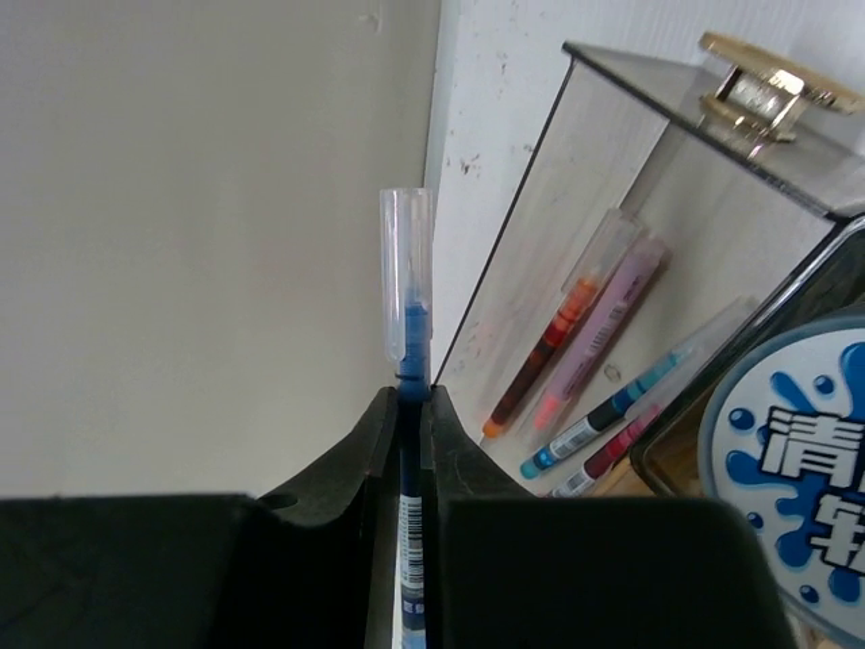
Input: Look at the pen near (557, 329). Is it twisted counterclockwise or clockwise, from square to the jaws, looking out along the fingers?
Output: clockwise
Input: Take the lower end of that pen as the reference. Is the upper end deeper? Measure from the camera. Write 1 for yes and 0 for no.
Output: 0
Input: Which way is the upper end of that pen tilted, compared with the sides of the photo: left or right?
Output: right
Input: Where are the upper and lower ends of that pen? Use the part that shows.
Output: (629, 214) and (487, 437)
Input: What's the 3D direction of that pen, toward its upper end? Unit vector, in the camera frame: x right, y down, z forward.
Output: x=0.31, y=-0.72, z=-0.63
